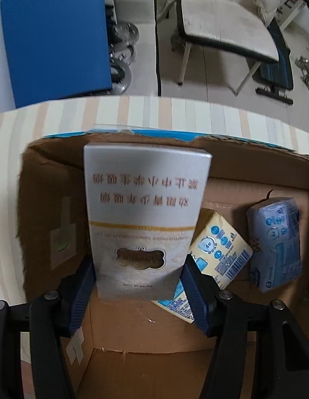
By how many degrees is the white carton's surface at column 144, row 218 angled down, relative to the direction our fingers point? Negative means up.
14

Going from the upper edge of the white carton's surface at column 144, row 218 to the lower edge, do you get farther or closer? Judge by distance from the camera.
Farther.

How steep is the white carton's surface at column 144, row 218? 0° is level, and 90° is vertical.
23°.

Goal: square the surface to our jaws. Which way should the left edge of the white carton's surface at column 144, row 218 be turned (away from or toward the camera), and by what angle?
Turn it 3° toward the camera.

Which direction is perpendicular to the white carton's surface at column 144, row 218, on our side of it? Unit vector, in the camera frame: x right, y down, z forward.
x=0.04, y=0.45, z=-0.89

